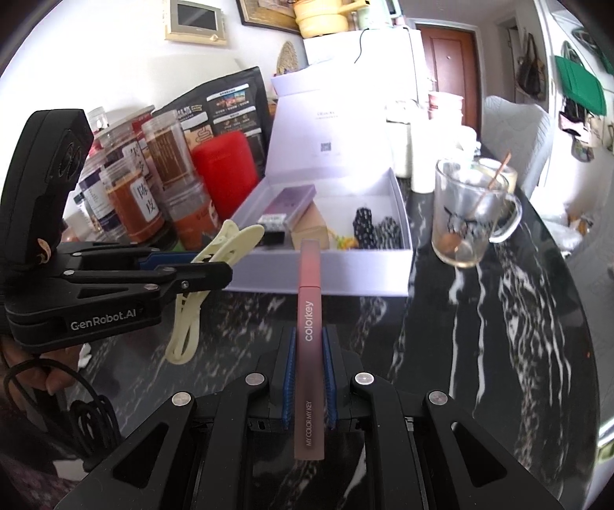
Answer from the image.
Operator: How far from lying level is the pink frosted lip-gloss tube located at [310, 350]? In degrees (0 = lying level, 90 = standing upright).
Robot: 8 deg
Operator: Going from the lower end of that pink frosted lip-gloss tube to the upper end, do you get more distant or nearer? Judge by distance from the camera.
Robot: more distant
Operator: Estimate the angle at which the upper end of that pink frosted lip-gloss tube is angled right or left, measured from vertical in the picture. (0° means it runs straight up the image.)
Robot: 0 deg
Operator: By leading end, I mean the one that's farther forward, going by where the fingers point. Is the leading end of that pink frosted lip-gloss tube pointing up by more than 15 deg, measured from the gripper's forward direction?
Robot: yes
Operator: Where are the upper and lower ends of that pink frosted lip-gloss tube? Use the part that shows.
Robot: [310, 239] and [309, 459]
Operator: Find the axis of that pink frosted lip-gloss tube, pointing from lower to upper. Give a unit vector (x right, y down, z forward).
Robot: [0.01, -0.75, 0.66]
